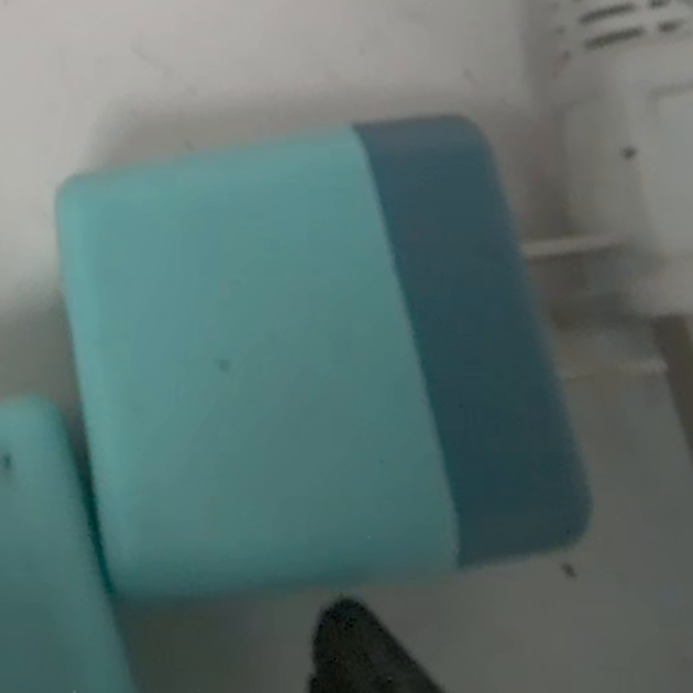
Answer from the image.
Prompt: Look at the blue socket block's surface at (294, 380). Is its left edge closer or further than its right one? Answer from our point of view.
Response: Closer

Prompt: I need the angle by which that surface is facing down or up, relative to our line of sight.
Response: 2° up

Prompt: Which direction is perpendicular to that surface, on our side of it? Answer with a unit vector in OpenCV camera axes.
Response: (0.23, -0.07, -0.97)

